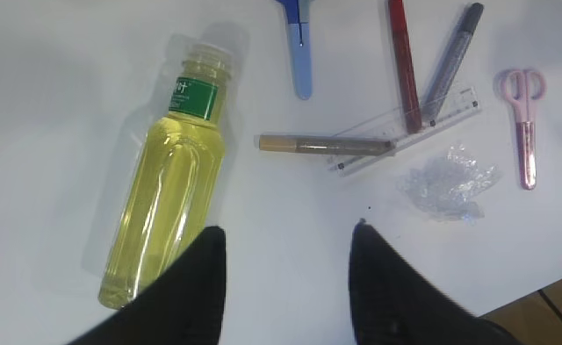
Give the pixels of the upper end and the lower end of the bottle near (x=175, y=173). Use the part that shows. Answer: (x=217, y=48) and (x=129, y=311)
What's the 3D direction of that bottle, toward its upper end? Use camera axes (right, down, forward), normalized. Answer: (0.28, -0.96, 0.08)
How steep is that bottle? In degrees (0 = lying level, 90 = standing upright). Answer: 3 degrees
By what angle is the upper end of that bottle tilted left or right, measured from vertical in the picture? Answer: right by 19 degrees
